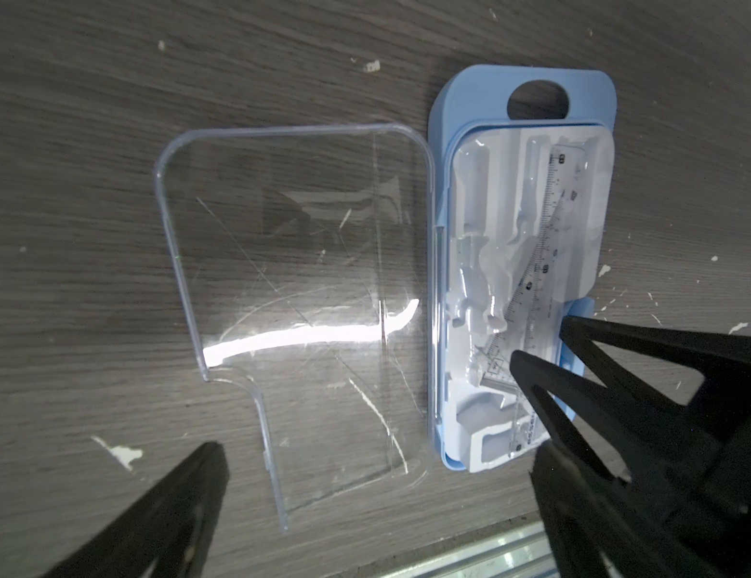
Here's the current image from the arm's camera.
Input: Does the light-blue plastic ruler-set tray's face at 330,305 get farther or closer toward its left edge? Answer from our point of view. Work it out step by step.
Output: Normal (right, down, forward): [0.38, 0.29, -0.88]
Result: closer
